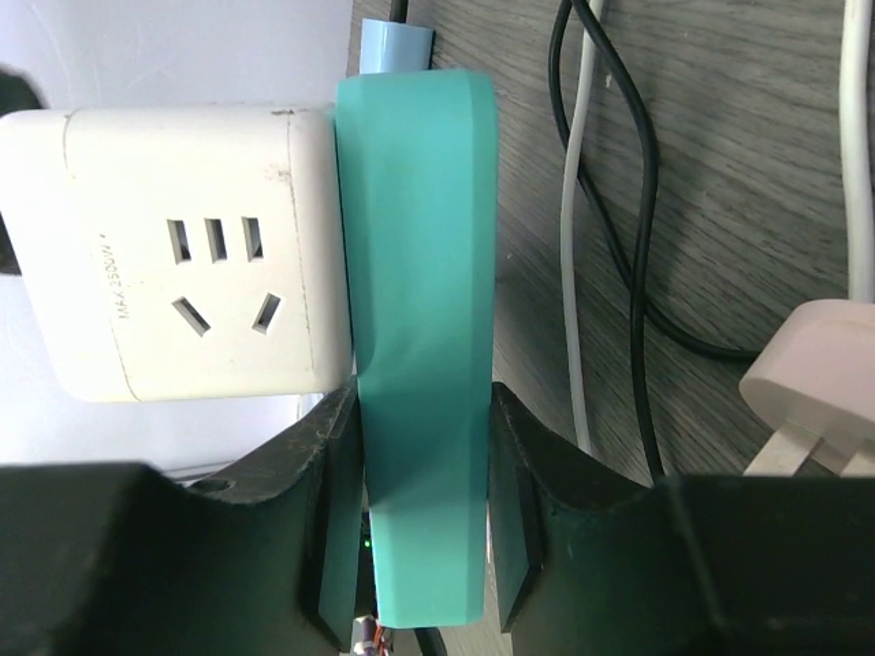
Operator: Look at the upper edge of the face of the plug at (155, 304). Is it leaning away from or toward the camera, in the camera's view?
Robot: Toward
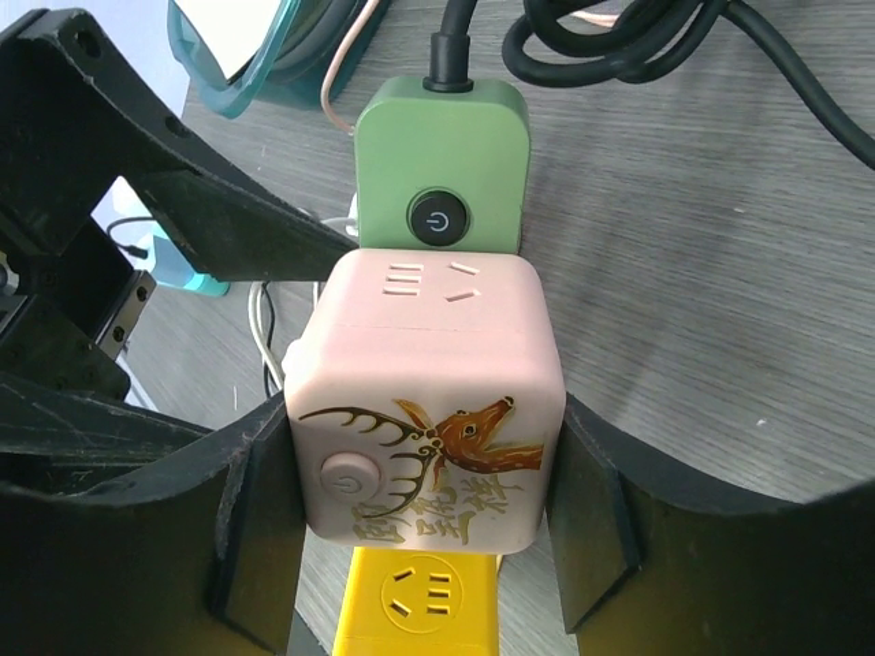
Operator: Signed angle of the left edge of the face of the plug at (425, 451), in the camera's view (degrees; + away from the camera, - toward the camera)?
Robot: 4
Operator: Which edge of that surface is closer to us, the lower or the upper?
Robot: Upper
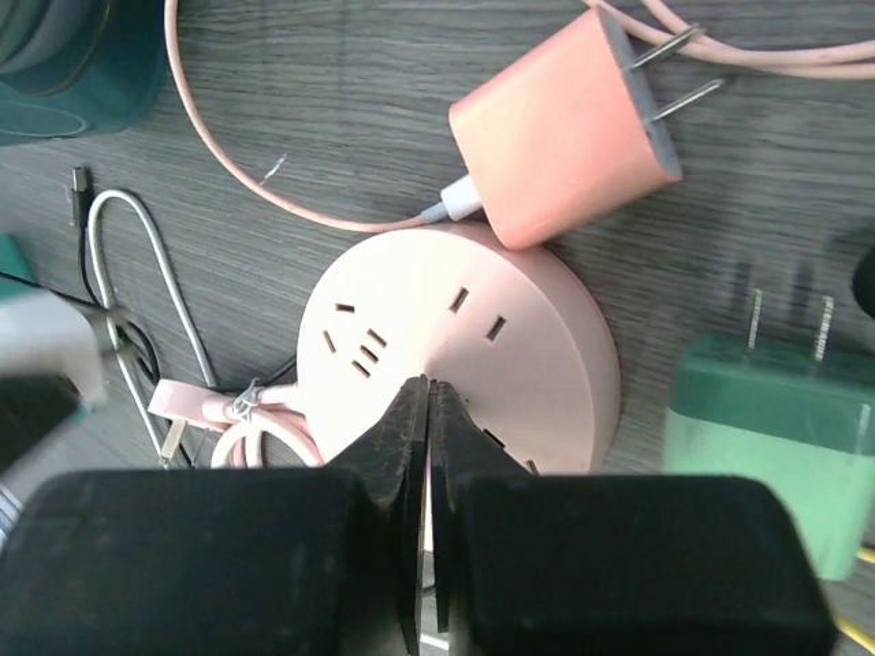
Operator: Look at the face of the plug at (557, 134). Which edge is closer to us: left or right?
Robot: Right
